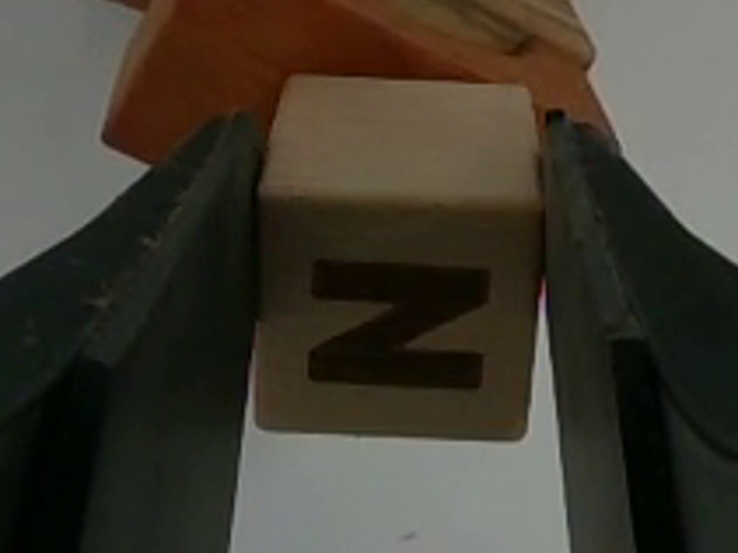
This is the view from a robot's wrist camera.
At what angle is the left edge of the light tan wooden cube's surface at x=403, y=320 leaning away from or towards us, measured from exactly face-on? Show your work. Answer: Normal (right, down, forward): x=-0.06, y=0.55, z=-0.83
Result: Away from us by 3°.
